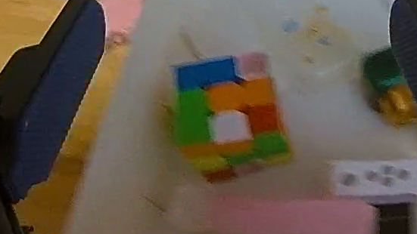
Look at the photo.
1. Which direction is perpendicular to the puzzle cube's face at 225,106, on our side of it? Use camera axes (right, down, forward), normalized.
x=-0.22, y=-0.43, z=-0.87
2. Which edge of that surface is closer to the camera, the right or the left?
right
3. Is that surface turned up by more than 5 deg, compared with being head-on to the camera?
yes
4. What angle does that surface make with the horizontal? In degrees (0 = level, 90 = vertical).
1 deg
